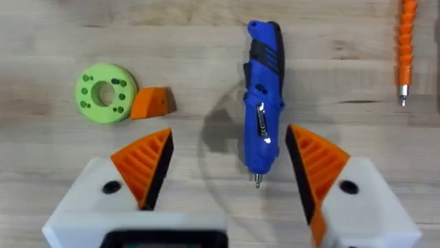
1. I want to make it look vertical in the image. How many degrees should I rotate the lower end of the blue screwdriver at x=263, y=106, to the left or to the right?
Turn it right by 3 degrees
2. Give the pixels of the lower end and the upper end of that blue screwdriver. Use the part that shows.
x=258, y=187 and x=268, y=20
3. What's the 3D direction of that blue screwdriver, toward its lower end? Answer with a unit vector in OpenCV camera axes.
x=-0.05, y=1.00, z=0.05
